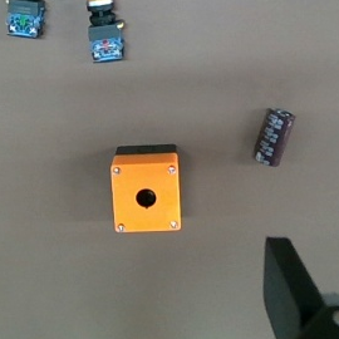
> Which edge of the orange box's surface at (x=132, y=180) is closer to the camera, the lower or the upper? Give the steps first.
Normal (right, down, forward): x=0.01, y=0.36, z=-0.93
Result: Upper
